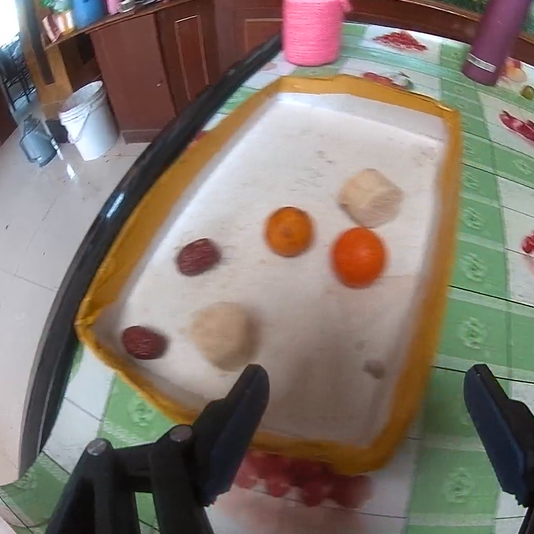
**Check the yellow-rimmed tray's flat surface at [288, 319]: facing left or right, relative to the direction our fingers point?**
right

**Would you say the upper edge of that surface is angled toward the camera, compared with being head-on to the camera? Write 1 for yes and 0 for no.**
0

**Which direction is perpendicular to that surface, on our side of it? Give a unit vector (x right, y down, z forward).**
[-0.12, -0.51, -0.85]

